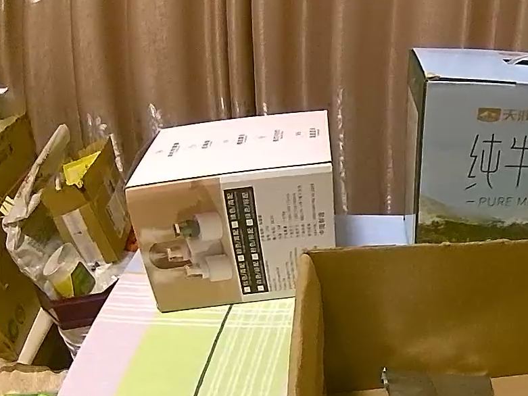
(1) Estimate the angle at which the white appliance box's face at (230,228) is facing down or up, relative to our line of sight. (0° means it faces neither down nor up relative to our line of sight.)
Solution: Down by 31°
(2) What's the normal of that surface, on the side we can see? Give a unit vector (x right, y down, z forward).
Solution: x=-0.05, y=0.47, z=-0.88
